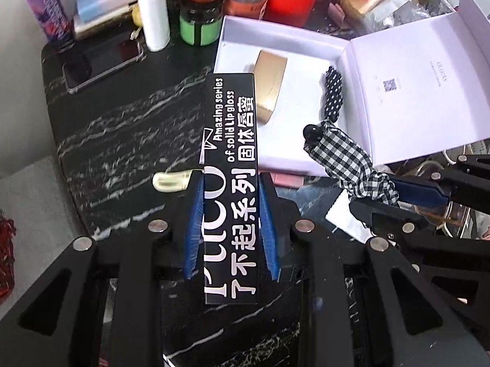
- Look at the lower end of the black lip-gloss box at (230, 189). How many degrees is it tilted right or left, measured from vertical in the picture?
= 0 deg.
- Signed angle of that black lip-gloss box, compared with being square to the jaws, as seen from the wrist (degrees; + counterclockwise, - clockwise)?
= 0
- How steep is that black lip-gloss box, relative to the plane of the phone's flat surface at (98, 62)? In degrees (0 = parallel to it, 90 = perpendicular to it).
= 10 deg.
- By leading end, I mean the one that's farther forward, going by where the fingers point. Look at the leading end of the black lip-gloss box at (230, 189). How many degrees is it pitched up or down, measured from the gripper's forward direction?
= Up by 56 deg.
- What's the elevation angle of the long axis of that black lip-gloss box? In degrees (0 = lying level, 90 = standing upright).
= 9 deg.
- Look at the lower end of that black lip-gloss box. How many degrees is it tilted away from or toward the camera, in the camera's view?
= Toward the camera by 1 deg.
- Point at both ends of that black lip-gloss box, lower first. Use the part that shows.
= (230, 304) and (230, 73)
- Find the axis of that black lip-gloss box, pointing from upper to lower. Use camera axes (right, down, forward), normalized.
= (0.01, 1.00, -0.04)
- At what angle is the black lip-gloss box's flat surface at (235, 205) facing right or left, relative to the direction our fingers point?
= Right by 1 deg.
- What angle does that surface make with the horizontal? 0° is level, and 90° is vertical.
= 10 deg.
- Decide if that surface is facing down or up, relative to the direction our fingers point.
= Up.
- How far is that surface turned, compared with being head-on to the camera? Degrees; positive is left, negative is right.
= -3
